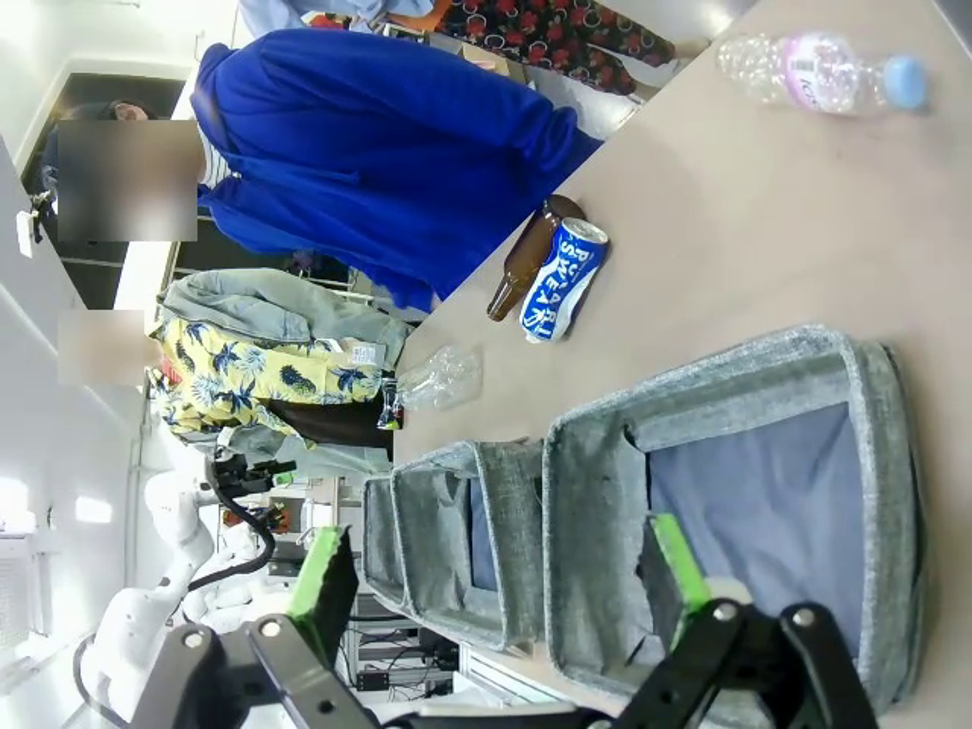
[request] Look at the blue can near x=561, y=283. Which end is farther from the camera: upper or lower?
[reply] the lower end
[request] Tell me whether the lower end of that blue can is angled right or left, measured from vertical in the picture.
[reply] left
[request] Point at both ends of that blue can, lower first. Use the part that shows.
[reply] x=533, y=342 and x=590, y=223
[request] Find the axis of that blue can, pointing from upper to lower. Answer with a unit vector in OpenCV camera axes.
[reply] [-0.35, 0.78, 0.52]
